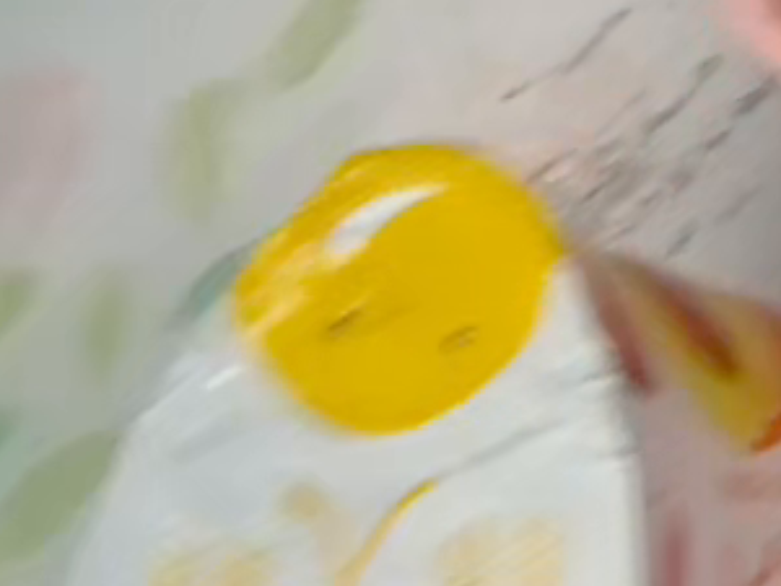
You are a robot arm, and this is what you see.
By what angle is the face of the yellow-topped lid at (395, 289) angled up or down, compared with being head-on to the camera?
6 degrees up

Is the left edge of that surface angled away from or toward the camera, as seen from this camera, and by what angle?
44 degrees away

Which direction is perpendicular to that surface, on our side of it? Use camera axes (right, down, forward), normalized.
[-0.69, -0.08, -0.72]

